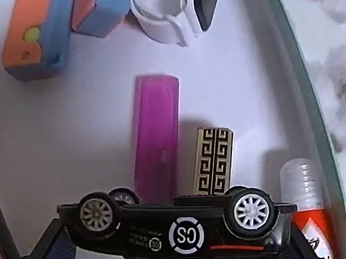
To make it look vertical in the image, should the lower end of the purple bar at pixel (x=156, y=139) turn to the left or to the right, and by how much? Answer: 0 degrees.
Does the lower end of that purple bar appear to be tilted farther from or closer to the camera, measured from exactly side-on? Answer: Closer.
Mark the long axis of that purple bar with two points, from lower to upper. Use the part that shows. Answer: (x=156, y=203) and (x=155, y=74)
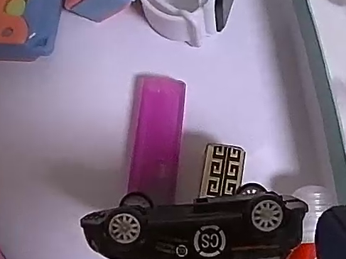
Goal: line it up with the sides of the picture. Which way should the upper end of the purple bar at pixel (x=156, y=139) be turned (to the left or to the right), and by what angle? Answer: Turn it left by 6 degrees.
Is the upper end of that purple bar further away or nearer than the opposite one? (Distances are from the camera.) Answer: Further away.
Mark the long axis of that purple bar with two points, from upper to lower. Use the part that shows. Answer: (x=163, y=76) and (x=149, y=203)
